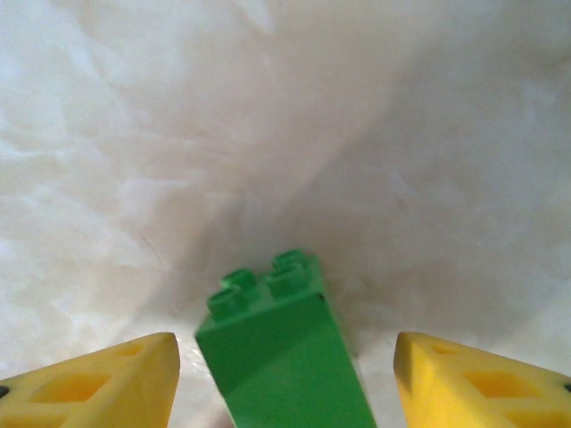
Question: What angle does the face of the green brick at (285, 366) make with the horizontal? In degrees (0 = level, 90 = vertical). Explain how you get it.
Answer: Normal (right, down, forward): [-0.05, 0.16, -0.99]
Up: [-0.04, 0.13, -0.99]
Result: 2°.

